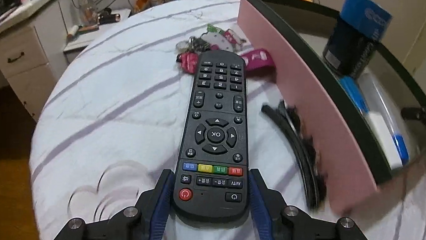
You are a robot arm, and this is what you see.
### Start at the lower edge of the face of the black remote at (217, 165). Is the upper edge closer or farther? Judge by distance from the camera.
farther

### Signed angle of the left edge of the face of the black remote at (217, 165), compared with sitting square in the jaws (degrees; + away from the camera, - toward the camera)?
-2

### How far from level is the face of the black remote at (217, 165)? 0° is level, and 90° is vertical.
5 degrees

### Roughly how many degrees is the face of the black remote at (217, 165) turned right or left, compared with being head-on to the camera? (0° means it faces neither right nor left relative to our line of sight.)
right by 5 degrees

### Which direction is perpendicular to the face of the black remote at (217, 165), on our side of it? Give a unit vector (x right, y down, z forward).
[0.06, -0.58, -0.82]

